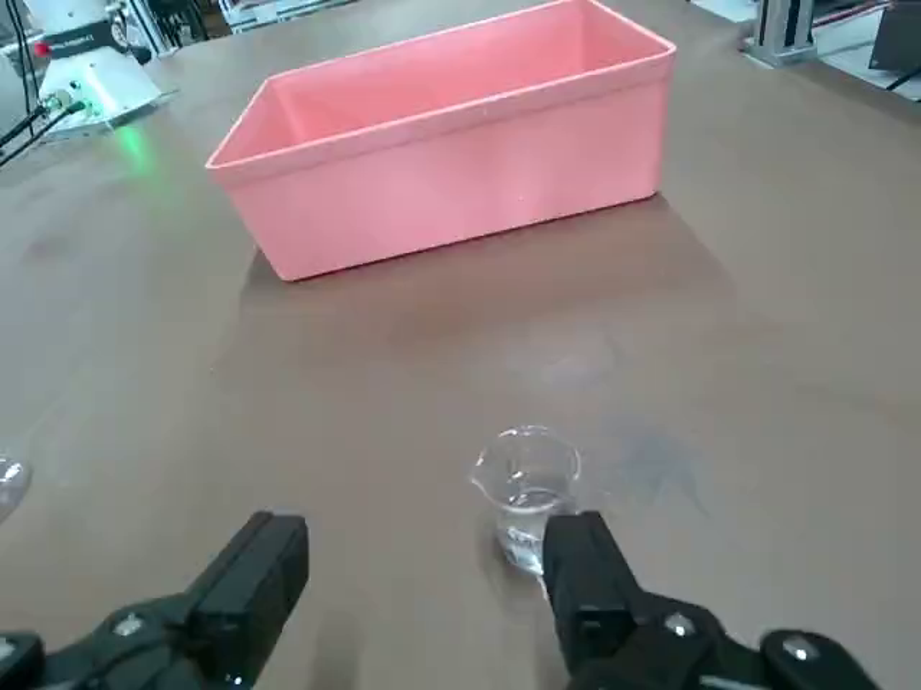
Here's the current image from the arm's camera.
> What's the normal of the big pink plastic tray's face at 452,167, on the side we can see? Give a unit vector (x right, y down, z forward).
[0.11, 0.70, -0.70]
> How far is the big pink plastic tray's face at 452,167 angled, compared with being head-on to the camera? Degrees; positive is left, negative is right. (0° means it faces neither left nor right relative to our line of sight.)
-6
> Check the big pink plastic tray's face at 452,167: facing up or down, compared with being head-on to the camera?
Down
